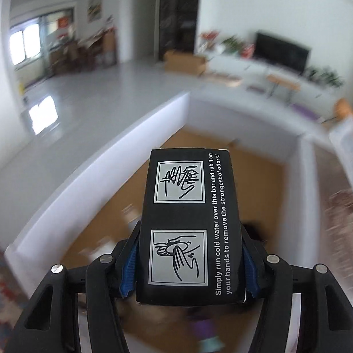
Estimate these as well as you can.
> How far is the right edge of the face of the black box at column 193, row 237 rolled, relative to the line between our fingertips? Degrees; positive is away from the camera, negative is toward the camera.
-1
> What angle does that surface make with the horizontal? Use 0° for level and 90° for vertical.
11°
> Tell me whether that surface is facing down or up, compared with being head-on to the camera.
up
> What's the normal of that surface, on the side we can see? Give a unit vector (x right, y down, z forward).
(-0.05, -0.52, -0.86)
